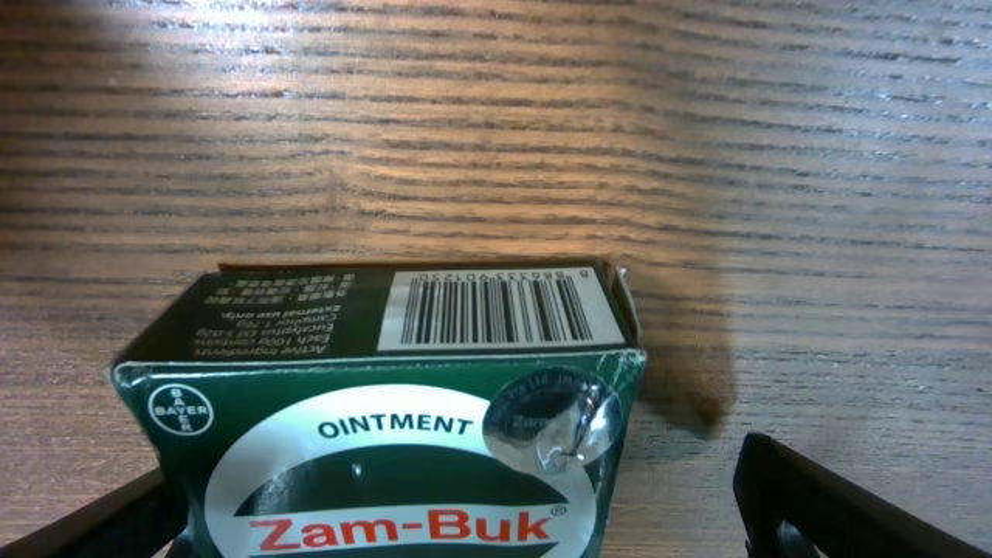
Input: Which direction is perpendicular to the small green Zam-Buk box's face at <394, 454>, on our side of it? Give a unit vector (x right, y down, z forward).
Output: [0.03, 0.45, -0.89]
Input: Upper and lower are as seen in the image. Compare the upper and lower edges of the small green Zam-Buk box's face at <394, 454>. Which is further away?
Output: Lower
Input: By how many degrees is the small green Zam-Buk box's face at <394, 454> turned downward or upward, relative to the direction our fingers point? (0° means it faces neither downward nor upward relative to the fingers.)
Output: 1° down
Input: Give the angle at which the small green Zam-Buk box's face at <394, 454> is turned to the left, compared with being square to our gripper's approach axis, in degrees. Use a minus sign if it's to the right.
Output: -2
